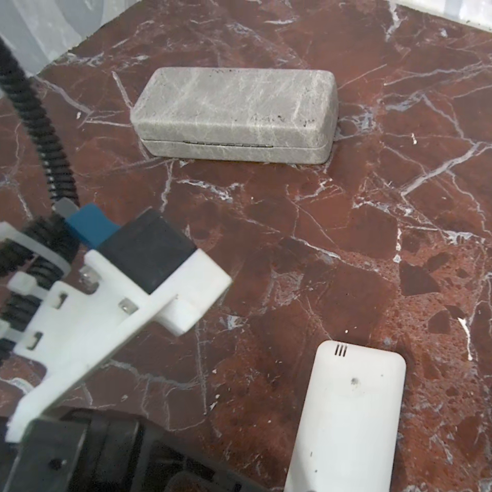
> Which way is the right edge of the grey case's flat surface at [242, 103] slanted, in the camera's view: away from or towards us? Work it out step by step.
Normal (right, down, forward): x=-0.33, y=-0.56, z=-0.76
Result: towards us
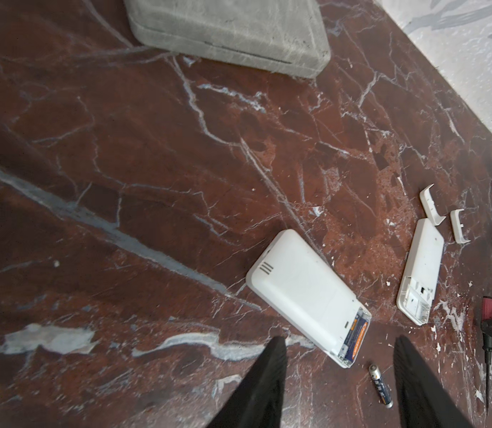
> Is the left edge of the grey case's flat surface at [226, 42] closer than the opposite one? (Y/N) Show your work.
Normal (right, down, forward): x=0.25, y=0.95, z=-0.19
Result: Y
